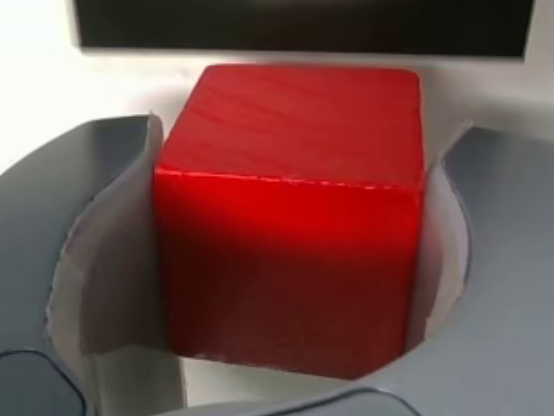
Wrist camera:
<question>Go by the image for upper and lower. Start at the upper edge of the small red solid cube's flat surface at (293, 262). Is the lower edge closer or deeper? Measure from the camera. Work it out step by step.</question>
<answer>Normal (right, down, forward): (-0.12, 0.52, -0.84)
Result: deeper</answer>
